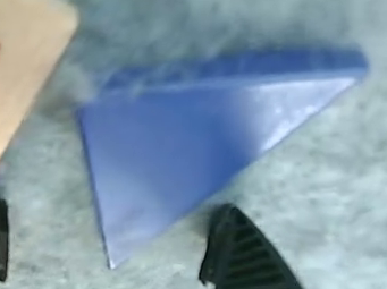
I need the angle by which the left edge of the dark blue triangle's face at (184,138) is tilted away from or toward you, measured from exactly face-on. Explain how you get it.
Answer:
Normal (right, down, forward): [0.13, 0.60, -0.79]
Result: 8 degrees toward me
